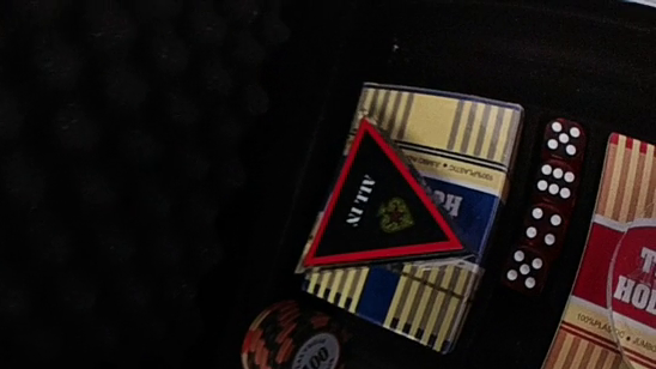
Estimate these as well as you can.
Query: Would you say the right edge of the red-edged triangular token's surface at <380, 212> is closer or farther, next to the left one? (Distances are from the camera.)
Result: closer
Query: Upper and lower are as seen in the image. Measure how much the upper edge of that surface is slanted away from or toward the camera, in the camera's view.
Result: away by 13 degrees
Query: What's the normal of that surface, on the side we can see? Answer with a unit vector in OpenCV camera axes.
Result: x=-0.51, y=-0.25, z=-0.82
